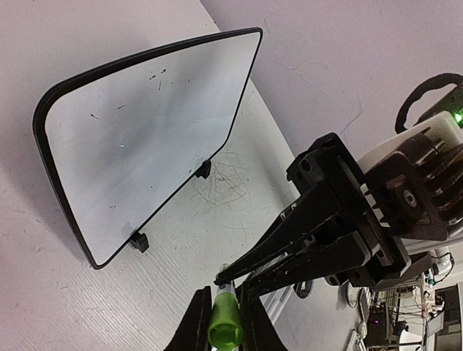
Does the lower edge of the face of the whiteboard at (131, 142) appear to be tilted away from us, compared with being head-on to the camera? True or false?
true
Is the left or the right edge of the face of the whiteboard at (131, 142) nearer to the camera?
the left edge
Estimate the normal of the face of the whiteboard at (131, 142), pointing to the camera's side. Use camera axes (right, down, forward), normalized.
[0.85, 0.50, -0.16]
